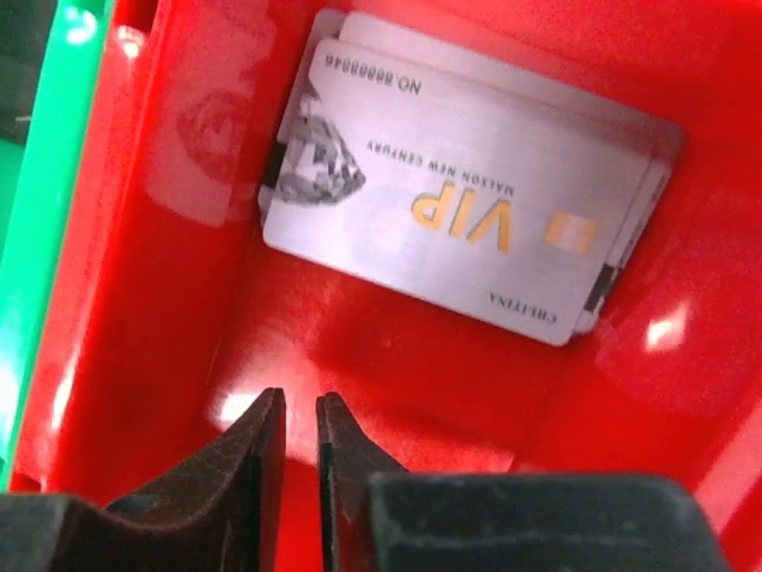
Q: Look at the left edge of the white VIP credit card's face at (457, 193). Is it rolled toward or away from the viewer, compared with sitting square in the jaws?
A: away from the viewer
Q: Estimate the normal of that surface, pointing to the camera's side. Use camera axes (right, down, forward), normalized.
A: x=-0.09, y=0.17, z=-0.98
